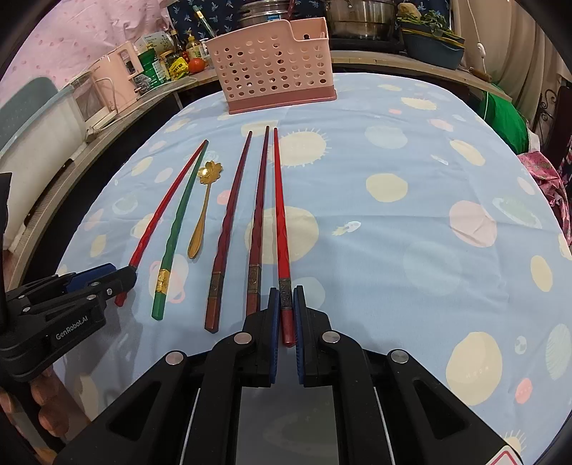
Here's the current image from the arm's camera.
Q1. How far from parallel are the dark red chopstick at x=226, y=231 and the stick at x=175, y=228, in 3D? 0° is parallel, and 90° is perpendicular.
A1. 5 degrees

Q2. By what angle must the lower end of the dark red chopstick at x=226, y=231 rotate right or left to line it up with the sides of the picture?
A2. turn it 11 degrees right

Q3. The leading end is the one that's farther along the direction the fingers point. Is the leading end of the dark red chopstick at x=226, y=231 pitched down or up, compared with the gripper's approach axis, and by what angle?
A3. 39 degrees up

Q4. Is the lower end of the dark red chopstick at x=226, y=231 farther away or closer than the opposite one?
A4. closer

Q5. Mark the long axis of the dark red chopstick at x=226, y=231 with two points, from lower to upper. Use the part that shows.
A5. x=210, y=332 and x=251, y=131

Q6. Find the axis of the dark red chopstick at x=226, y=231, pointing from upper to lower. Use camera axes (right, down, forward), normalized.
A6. [0.00, 0.79, -0.61]

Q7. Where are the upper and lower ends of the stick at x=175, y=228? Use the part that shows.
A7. x=207, y=140 and x=156, y=320

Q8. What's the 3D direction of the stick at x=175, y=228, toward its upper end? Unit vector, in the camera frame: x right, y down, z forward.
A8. [-0.08, -0.77, 0.63]

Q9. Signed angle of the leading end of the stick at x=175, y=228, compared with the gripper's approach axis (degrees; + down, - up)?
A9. -38

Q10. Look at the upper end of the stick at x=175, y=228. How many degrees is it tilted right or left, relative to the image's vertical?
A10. 16 degrees right

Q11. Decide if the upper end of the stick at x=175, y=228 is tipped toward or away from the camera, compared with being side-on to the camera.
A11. away from the camera

